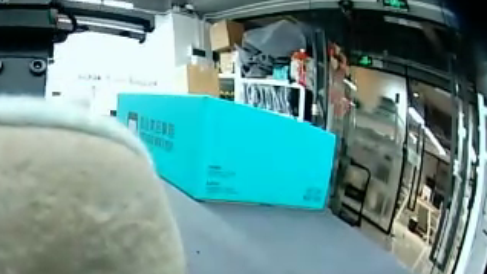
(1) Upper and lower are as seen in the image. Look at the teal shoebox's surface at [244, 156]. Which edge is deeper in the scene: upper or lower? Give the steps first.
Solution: Normal (right, down, forward): (0.61, 0.16, -0.77)
Result: The lower edge.
